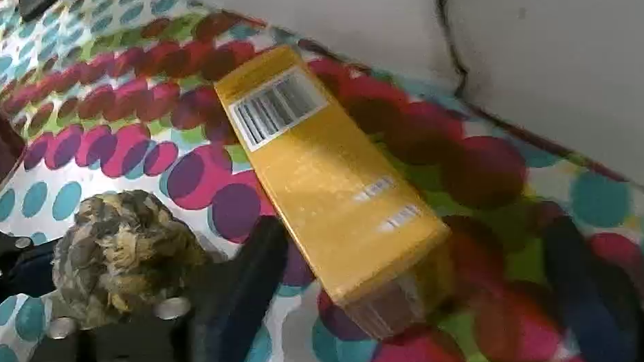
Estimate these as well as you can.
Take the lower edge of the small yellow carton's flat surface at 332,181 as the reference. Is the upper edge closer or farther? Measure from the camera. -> farther
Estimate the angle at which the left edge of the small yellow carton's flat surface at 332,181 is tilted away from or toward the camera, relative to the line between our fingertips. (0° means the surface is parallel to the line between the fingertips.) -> away by 7°
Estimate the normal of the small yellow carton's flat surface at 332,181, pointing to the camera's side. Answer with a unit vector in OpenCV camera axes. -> x=-0.29, y=-0.50, z=-0.82
